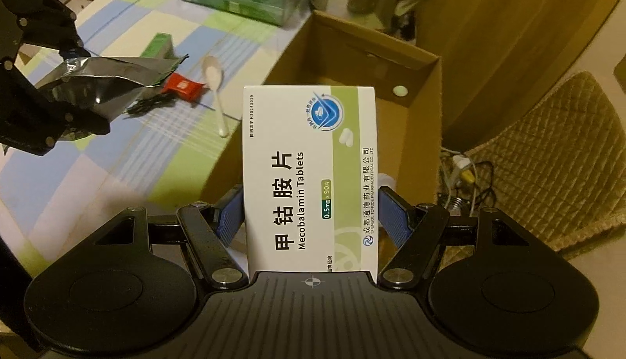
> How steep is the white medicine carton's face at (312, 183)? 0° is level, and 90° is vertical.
27°
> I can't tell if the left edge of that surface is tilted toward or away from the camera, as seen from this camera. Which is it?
Toward
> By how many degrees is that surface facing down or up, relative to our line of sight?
Down by 4°
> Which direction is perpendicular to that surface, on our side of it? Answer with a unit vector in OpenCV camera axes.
[0.14, 0.06, -0.99]
